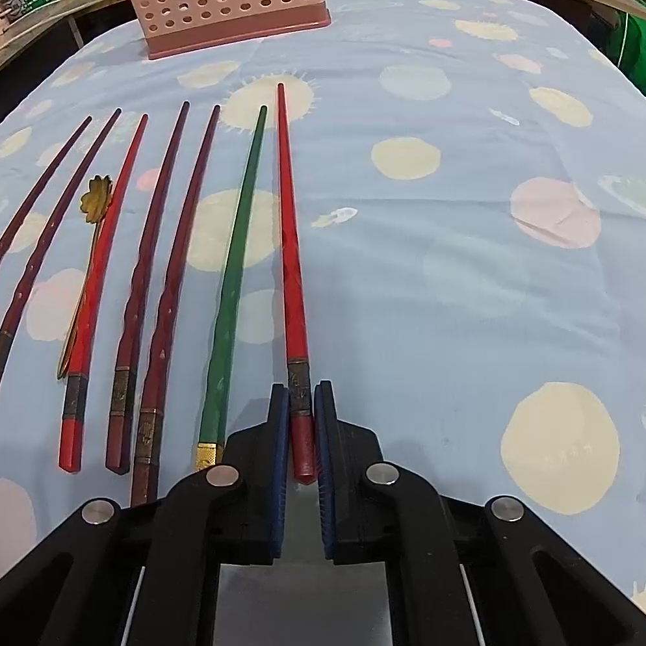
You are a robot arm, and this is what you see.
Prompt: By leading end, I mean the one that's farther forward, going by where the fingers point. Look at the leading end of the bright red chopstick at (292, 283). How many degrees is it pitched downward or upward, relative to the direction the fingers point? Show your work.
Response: Ends: upper (280, 82); lower (306, 483)
Axis, lower to upper (right, down, forward): x=-0.09, y=-0.86, z=0.50
Fingers: x=-0.05, y=-0.31, z=0.95
Result: Up by 41 deg.

